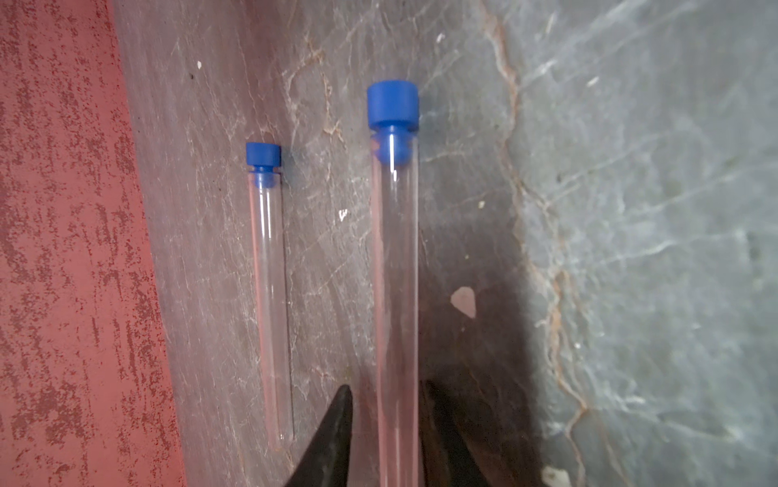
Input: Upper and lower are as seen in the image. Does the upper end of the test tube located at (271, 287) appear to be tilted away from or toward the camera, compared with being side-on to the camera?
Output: Toward
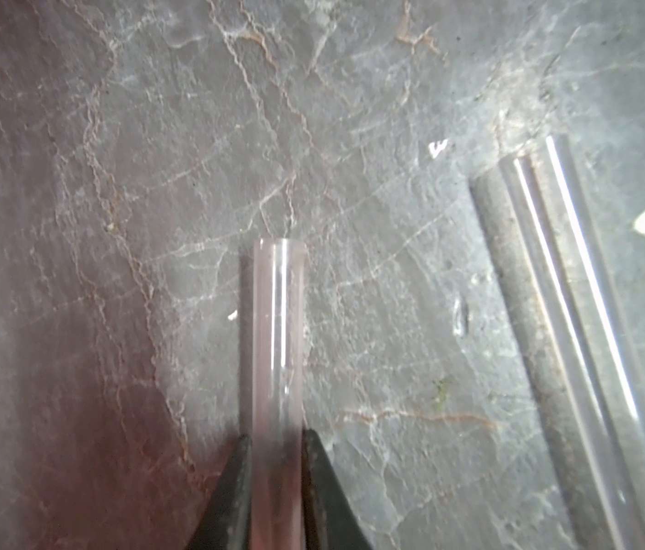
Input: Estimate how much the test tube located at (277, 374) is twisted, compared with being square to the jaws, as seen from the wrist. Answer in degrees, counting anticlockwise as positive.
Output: -2
